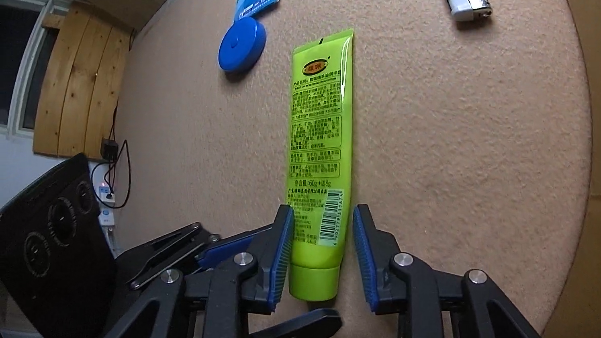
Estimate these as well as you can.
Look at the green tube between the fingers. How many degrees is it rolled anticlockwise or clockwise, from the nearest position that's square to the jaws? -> Clockwise by 1 degree
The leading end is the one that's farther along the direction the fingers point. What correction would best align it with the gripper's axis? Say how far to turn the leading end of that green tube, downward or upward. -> Turn it down by 63 degrees
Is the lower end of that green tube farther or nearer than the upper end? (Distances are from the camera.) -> Nearer
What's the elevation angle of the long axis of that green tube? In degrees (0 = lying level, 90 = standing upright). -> 6 degrees
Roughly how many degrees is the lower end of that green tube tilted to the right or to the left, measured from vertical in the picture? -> Left by 1 degree
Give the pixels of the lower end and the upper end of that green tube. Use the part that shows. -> column 317, row 301 and column 323, row 28
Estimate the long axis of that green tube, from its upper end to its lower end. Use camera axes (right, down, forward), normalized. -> [-0.03, 0.99, -0.14]
